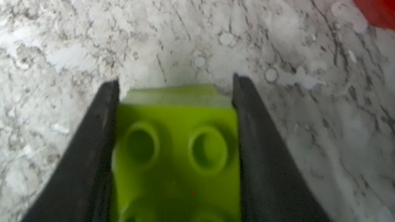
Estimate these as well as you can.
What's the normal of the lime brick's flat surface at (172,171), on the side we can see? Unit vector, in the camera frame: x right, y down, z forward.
(0.04, 0.22, -0.97)
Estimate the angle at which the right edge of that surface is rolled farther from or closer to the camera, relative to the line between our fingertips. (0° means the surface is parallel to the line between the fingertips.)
closer by 2 deg
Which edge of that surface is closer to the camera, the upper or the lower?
upper
